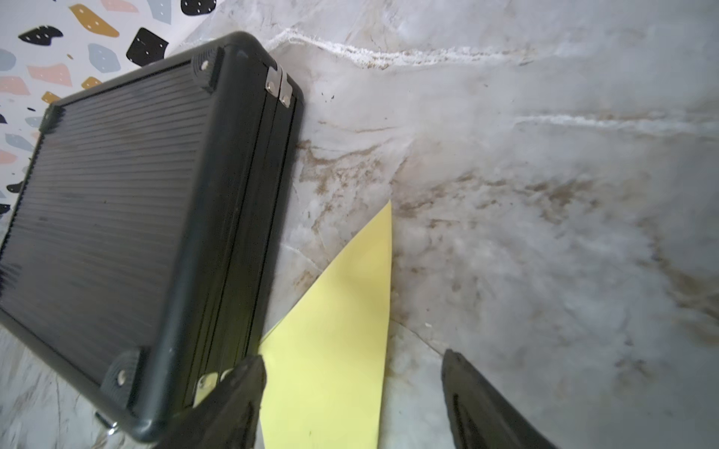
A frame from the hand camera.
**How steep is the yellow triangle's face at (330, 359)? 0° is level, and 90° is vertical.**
1°.

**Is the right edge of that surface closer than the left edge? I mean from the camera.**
Yes.

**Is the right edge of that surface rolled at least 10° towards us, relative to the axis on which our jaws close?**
Yes.

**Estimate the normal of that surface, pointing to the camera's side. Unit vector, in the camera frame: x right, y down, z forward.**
(-0.40, -0.20, -0.89)

